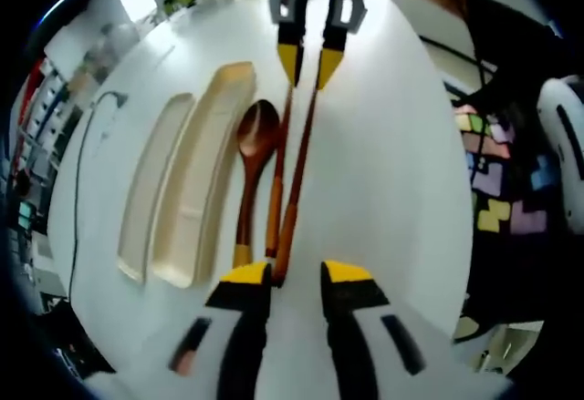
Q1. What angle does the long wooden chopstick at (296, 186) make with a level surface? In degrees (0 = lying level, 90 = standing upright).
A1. 3°.

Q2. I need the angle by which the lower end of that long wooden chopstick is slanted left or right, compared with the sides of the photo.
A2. Left by 11°.

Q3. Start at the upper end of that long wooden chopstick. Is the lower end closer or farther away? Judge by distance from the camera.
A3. Closer.

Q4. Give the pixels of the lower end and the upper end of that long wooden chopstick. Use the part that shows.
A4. (276, 286) and (316, 86)

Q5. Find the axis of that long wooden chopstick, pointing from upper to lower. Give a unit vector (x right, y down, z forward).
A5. [-0.19, 0.93, -0.31]

